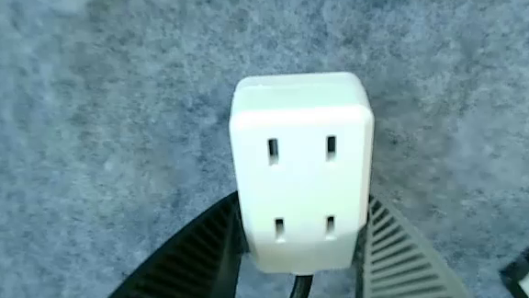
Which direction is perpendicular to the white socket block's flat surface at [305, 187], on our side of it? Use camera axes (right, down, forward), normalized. x=-0.04, y=0.54, z=-0.84
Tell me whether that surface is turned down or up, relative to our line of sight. Down.
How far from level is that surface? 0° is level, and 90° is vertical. 5 deg.
